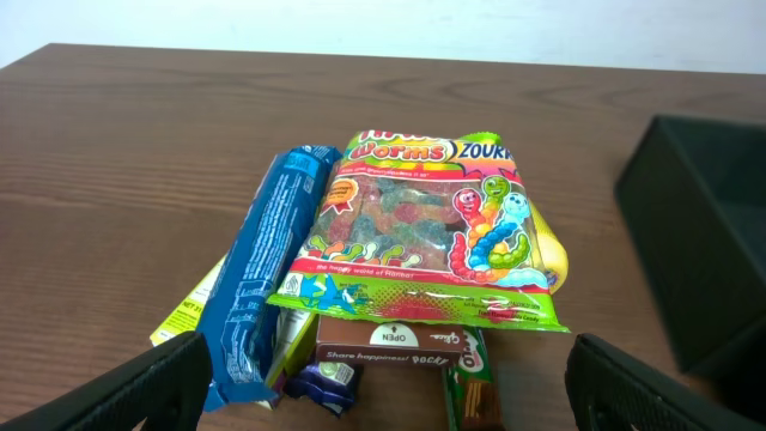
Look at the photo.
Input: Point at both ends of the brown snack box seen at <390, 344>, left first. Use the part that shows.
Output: <316, 340> and <465, 348>
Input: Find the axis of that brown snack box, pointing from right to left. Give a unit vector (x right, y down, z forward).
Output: x=-1.00, y=-0.07, z=-0.02
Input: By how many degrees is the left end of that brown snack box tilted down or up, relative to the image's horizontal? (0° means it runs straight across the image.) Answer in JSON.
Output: {"direction": "up", "degrees": 3}
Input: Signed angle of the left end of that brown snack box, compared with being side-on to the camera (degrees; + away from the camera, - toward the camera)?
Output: -3
